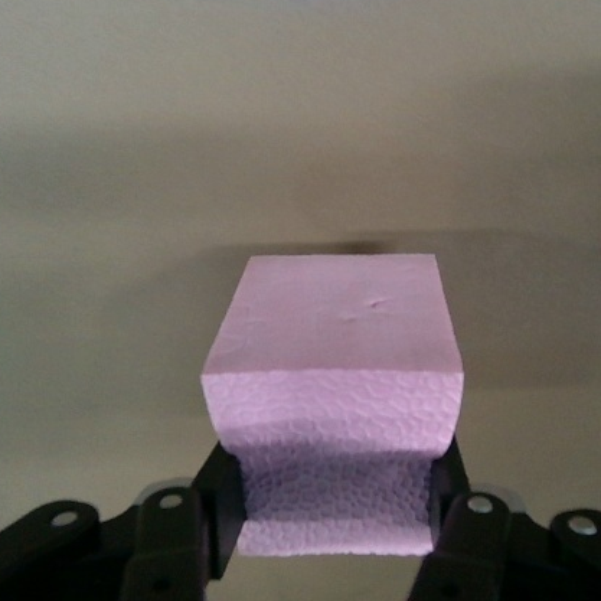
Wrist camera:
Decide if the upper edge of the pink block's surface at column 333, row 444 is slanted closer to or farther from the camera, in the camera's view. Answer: Closer to the camera
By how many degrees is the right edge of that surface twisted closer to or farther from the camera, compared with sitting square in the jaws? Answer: 2° farther from the camera
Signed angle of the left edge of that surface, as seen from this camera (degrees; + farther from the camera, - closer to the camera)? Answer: 1
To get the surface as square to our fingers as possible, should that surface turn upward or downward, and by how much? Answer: Turn it 17° upward
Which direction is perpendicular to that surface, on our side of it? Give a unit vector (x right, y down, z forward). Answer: x=-0.08, y=0.43, z=-0.90
